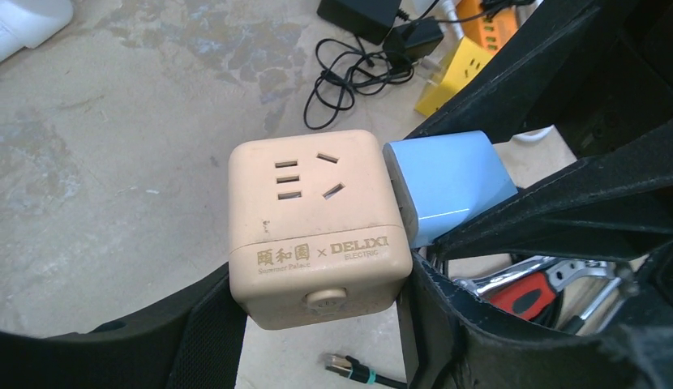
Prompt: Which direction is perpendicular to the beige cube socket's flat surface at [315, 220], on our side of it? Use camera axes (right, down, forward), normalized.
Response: [0.01, -0.50, -0.86]

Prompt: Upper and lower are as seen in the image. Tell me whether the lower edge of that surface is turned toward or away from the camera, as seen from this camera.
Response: Toward.

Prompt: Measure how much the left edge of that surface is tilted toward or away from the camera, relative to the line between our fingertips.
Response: Toward by 2 degrees.

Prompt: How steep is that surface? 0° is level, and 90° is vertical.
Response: 22 degrees.

